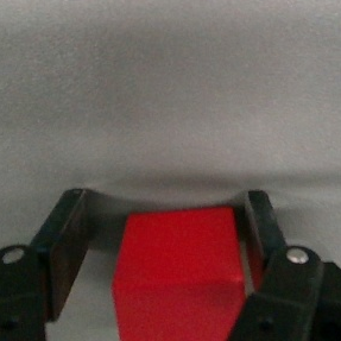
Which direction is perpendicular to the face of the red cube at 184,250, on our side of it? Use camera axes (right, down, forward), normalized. x=-0.08, y=-0.84, z=-0.54
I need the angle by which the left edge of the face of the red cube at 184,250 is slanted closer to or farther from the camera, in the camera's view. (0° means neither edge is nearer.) 6 degrees farther
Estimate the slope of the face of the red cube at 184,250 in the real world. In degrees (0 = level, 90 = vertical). 82 degrees
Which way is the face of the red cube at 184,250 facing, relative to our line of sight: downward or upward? up
